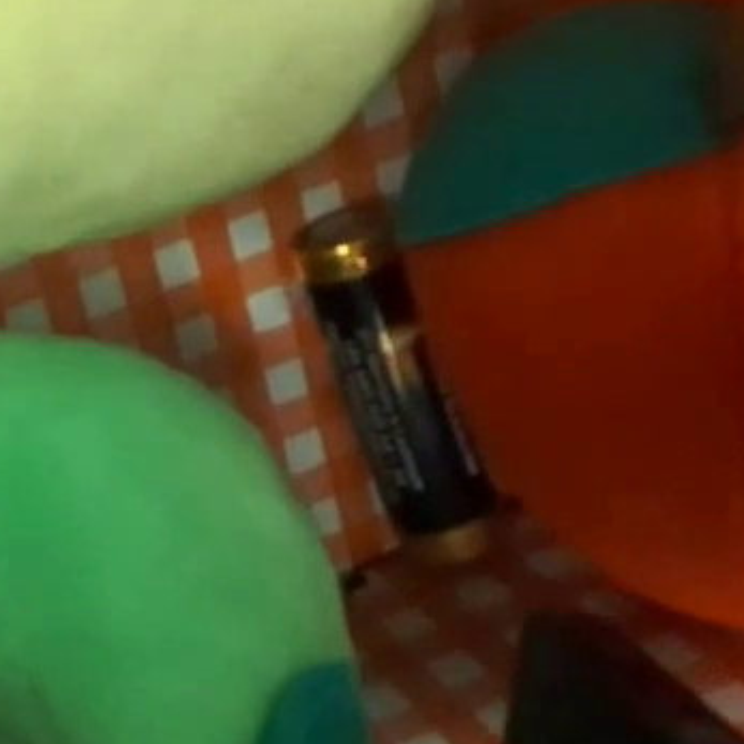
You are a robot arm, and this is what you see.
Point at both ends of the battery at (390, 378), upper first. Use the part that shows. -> (331, 211) and (449, 548)
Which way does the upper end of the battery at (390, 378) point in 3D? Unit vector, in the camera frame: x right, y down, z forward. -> [-0.30, -0.88, -0.38]
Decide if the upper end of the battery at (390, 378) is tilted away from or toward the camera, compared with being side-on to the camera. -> toward
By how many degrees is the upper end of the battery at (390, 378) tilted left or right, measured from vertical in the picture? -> left by 19 deg
